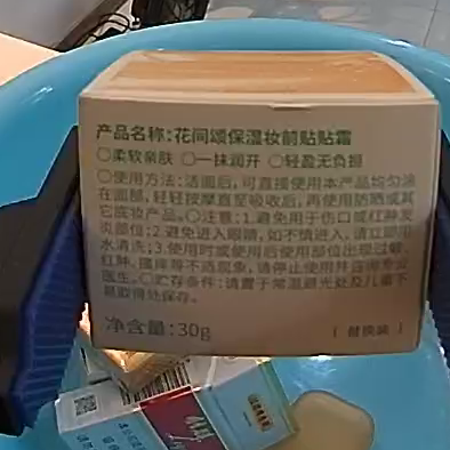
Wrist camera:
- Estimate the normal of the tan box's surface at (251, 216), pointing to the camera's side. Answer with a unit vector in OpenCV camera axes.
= (-0.02, 0.35, -0.94)
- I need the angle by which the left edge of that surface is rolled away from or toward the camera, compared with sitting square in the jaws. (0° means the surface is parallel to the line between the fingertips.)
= toward the camera by 1°
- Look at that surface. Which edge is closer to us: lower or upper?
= the upper edge
